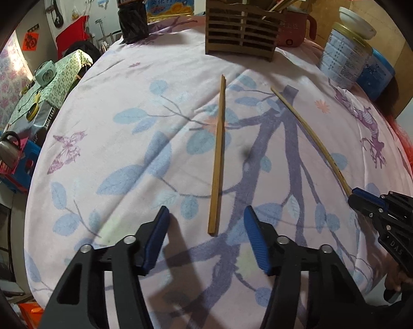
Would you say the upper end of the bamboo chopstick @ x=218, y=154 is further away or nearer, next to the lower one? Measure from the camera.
Further away.
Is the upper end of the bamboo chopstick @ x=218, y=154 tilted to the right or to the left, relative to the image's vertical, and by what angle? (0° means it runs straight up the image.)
To the right by 4°.
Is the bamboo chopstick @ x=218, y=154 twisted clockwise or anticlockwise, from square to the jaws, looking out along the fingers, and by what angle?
Clockwise by 7°.
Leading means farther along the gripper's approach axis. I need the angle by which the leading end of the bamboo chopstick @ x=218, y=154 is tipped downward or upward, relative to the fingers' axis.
Upward by 49°.
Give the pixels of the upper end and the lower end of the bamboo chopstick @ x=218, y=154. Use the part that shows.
x=223, y=74 and x=212, y=235
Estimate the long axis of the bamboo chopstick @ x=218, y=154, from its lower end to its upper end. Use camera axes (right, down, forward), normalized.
[0.10, -0.88, 0.46]
